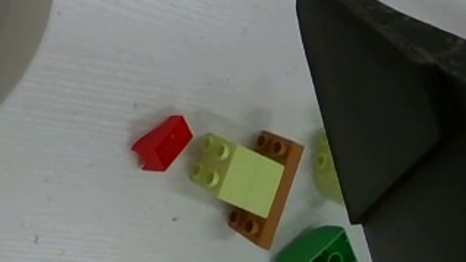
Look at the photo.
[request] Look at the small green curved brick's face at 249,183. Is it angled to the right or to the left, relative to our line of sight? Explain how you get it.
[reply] Normal (right, down, forward): (0.55, 0.20, -0.81)
Result: Right.
